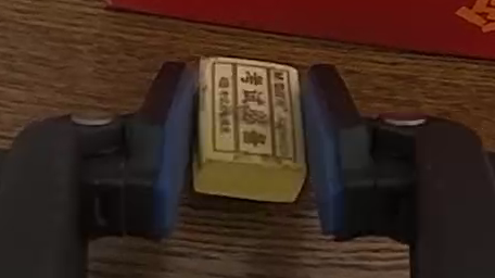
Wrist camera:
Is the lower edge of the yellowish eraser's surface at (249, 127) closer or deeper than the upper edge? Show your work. Normal (right, down, forward): (0.11, -0.55, -0.83)
Result: Closer
